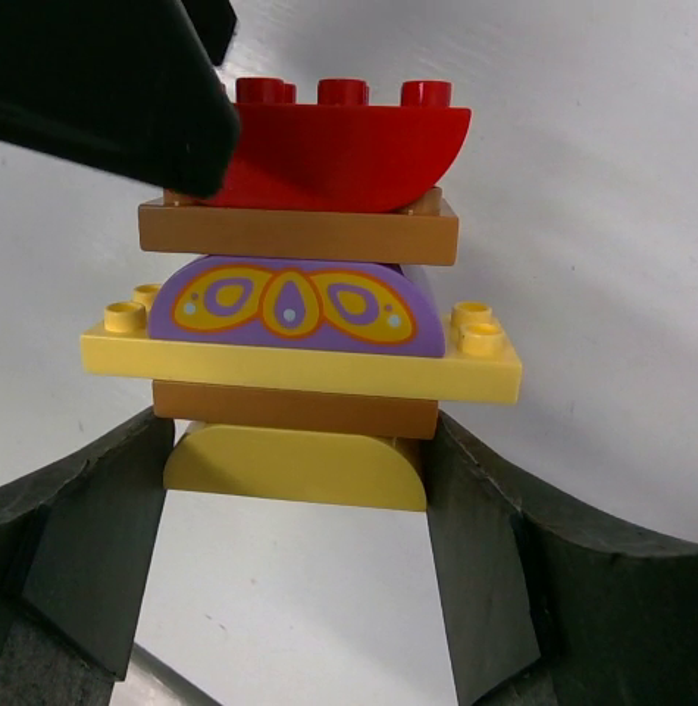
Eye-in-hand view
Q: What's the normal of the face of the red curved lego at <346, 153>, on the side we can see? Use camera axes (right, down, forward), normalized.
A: x=-0.06, y=0.36, z=-0.93
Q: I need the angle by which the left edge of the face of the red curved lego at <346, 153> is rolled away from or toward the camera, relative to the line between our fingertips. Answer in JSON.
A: {"direction": "away", "degrees": 6}
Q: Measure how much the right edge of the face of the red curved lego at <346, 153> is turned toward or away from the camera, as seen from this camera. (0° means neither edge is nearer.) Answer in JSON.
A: {"direction": "toward", "degrees": 4}
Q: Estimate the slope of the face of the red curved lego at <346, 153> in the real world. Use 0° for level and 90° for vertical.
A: 16°.
